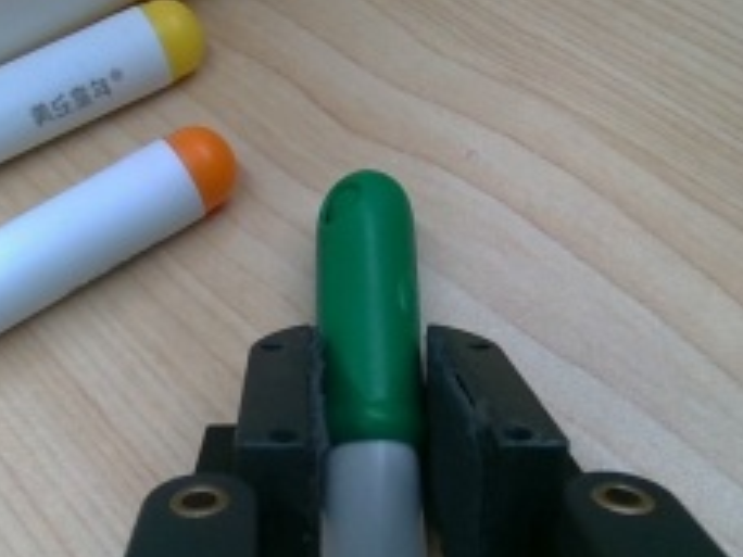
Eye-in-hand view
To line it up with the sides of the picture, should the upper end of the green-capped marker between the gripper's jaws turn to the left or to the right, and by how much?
turn it to the right by 2 deg
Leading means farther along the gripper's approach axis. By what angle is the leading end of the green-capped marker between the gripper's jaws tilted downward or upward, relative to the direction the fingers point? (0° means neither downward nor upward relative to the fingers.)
upward by 47 deg
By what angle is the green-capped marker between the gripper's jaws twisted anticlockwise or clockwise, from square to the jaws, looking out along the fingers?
0 deg
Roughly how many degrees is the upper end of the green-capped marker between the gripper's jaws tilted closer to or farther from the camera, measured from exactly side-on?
farther from the camera by 28 deg
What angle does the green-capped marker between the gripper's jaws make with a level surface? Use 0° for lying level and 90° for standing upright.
1 deg
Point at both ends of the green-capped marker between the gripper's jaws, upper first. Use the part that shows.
(364,170) and (374,446)
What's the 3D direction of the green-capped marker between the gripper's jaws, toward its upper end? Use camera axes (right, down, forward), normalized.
x=-0.03, y=-0.87, z=0.50
